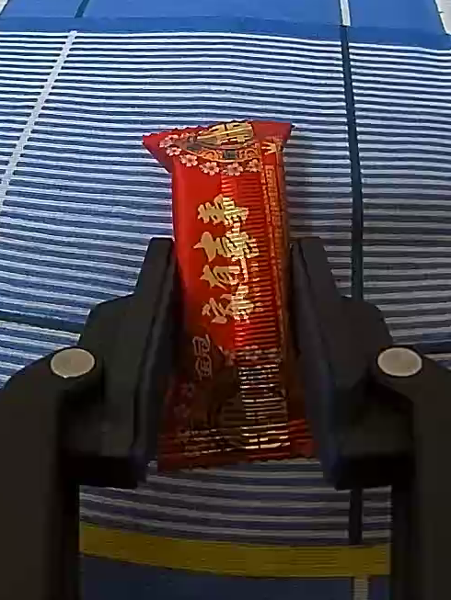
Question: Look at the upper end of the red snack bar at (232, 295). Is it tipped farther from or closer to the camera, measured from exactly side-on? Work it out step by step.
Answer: Ends: upper (221, 120); lower (244, 469)
Axis, lower to upper (right, down, forward): (-0.06, -0.97, 0.22)
Result: Farther from the camera.

